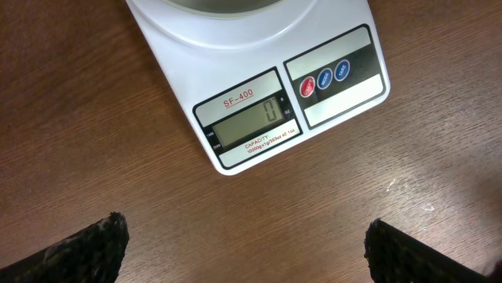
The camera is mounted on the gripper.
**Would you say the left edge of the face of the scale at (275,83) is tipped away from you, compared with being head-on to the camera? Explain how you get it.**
Normal (right, down, forward): [0.13, 0.27, -0.95]
Result: nope

